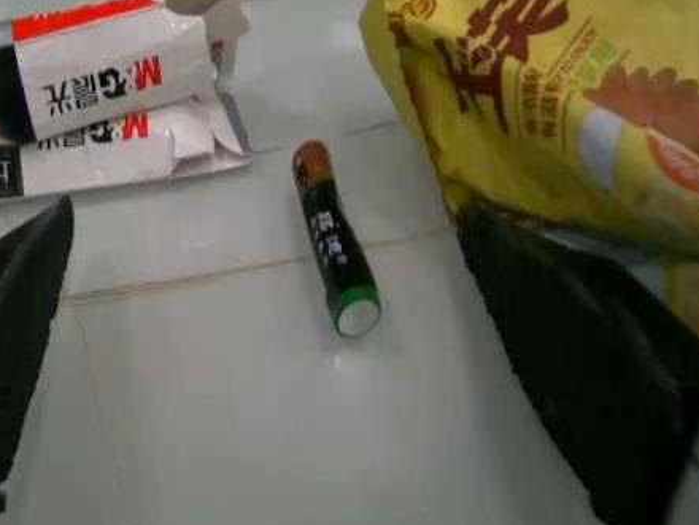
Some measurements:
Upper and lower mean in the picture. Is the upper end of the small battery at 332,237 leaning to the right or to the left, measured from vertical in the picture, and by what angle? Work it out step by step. Ends: upper 302,144; lower 364,334
Result: Left by 18°.
